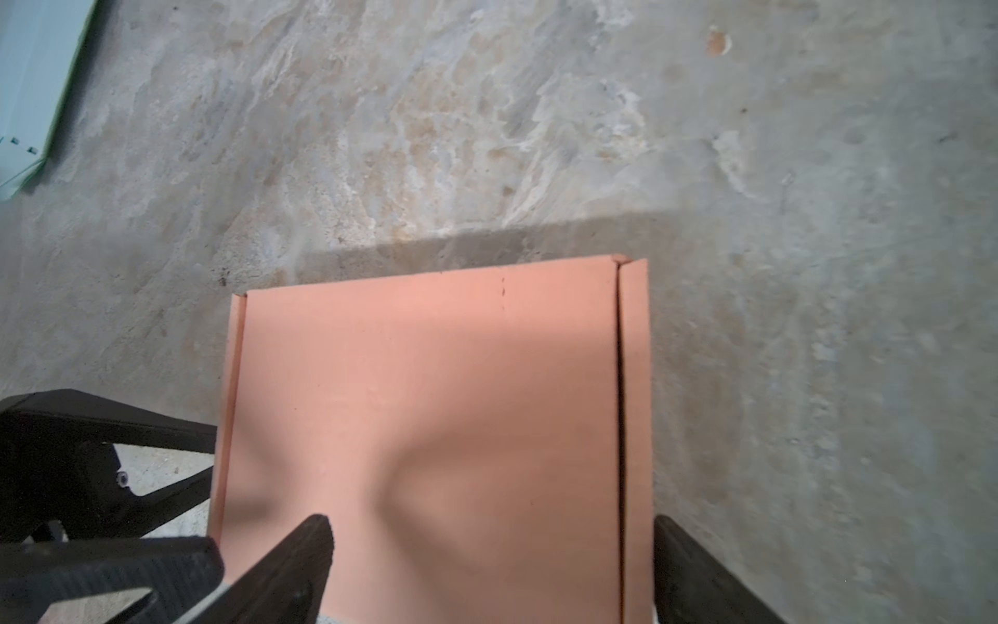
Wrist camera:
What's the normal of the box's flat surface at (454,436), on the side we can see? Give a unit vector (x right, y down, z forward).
[-0.32, -0.17, -0.93]

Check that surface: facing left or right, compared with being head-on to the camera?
left

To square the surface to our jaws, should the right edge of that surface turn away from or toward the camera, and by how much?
turn it away from the camera by 22°

